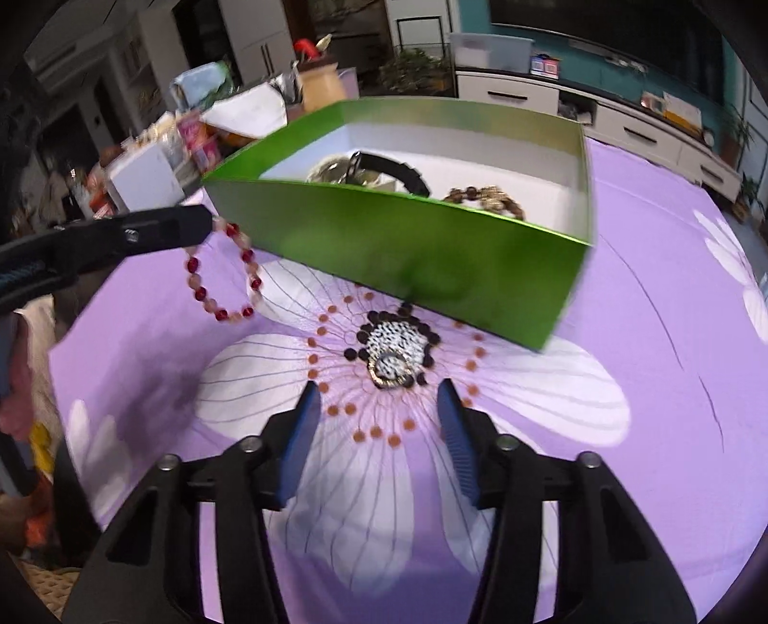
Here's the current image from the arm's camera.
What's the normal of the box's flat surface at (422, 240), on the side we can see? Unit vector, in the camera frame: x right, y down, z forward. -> x=-0.51, y=0.73, z=-0.46
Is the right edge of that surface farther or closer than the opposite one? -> closer
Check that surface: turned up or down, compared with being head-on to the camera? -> down
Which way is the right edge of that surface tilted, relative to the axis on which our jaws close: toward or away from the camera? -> toward
